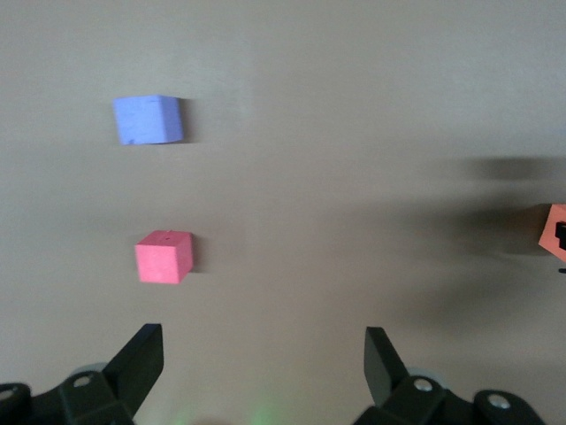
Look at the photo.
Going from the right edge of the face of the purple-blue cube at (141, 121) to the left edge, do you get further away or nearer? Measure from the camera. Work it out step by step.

Normal (right, down, forward): (-0.10, 0.29, -0.95)
Result: further away

